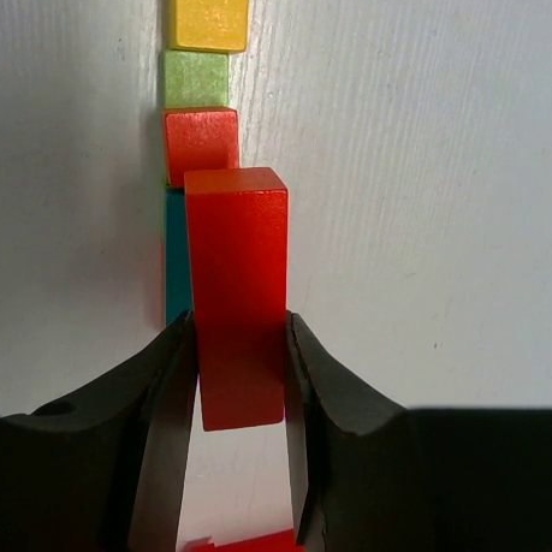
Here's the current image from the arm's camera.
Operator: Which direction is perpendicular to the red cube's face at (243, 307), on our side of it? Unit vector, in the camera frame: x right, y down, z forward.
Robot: x=0.20, y=0.41, z=-0.89
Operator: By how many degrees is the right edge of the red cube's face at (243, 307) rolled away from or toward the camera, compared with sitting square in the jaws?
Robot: Away by 10°
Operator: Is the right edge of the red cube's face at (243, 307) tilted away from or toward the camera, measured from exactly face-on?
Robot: Away
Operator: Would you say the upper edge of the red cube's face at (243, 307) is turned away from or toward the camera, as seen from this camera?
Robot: Toward
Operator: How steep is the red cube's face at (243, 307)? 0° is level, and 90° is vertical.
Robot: 5°
